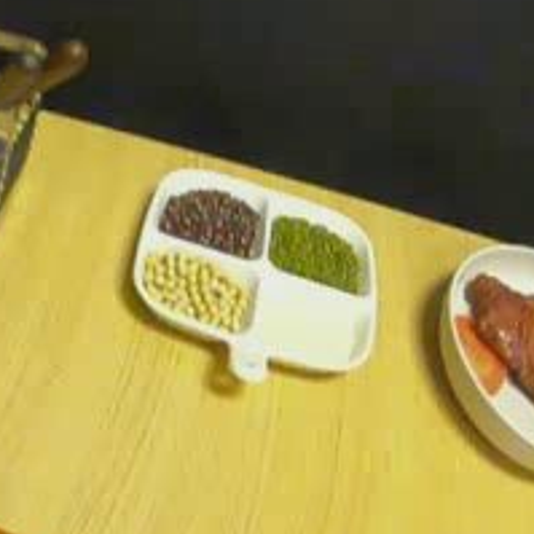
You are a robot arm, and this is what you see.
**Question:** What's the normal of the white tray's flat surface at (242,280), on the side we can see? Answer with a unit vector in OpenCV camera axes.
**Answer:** [0.34, -0.70, -0.63]

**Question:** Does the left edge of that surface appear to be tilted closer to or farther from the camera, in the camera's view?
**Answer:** closer

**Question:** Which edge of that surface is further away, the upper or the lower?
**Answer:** upper

